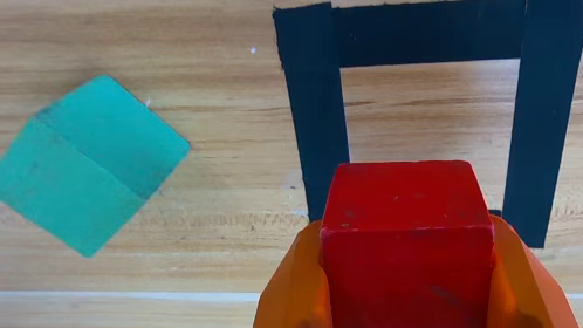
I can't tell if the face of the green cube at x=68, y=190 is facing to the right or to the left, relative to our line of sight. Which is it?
to the left

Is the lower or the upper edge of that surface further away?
the lower edge

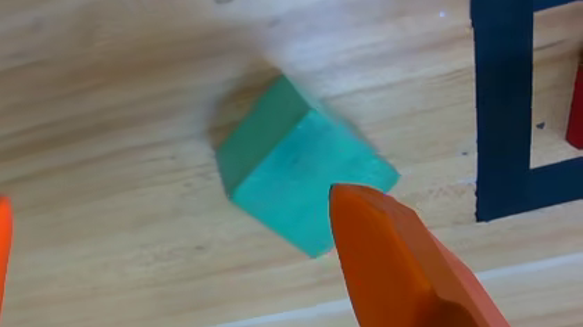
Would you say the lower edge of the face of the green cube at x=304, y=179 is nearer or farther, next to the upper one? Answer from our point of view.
farther

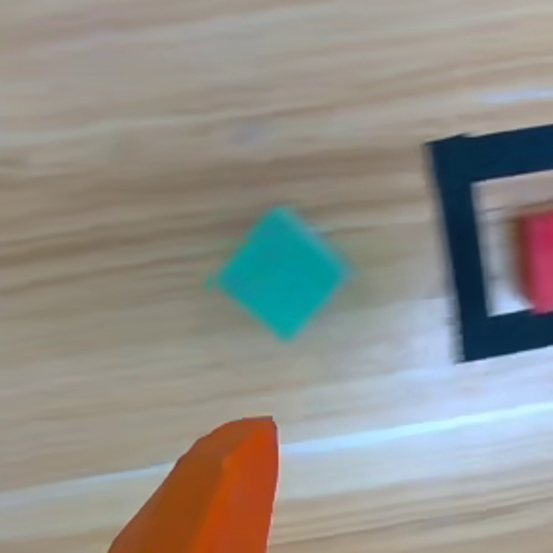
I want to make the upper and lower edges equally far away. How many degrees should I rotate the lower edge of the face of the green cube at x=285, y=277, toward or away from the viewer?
turn it 6° toward the viewer

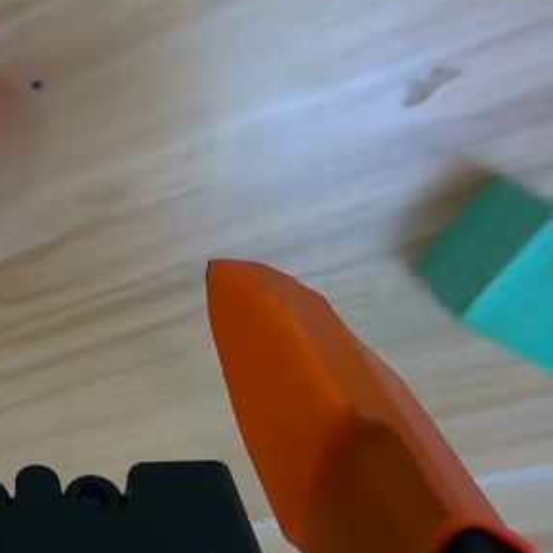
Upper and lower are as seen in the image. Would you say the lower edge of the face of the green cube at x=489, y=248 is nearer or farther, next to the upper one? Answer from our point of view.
nearer

